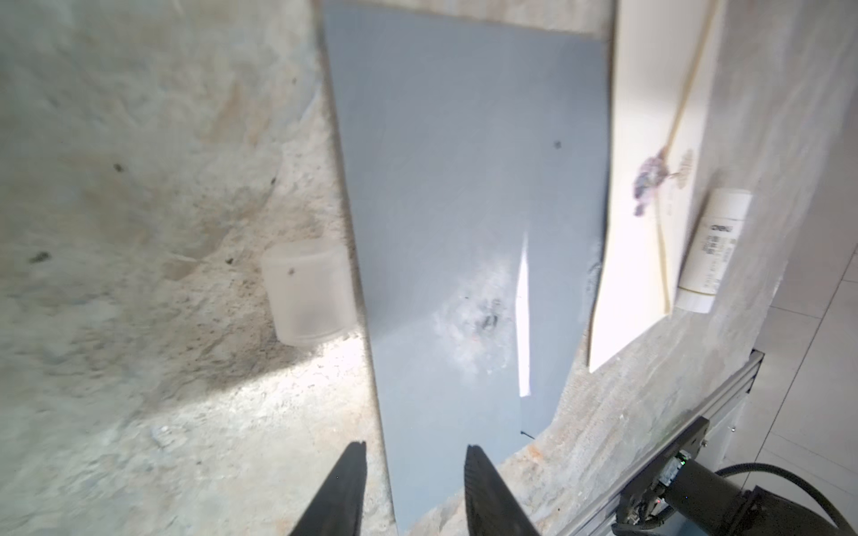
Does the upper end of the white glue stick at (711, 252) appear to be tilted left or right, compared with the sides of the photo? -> Right
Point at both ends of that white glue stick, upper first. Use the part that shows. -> (736, 189) and (688, 310)
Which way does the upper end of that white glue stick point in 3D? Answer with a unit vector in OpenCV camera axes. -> [0.12, -0.96, -0.24]
